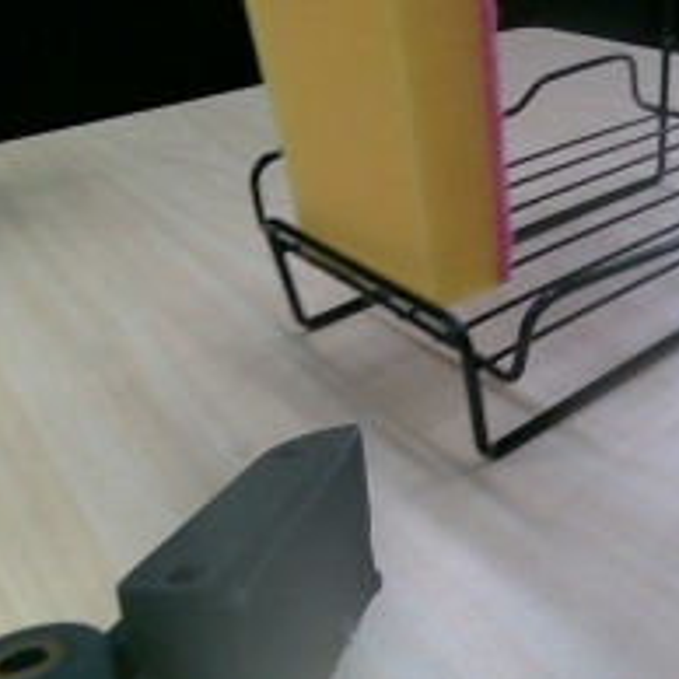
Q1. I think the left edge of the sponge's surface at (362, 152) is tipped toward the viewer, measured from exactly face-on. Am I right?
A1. No.

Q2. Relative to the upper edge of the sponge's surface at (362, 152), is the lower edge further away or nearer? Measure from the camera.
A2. Further away.

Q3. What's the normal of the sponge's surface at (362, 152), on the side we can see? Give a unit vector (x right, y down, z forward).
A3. [-0.82, 0.40, -0.41]

